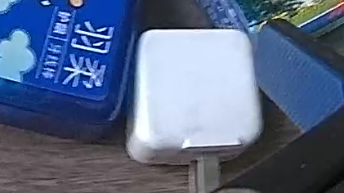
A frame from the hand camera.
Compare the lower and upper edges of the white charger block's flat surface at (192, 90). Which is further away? the upper edge
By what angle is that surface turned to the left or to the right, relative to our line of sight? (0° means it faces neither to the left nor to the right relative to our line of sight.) to the right by 12°
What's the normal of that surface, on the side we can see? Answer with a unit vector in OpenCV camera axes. [0.17, -0.30, -0.94]
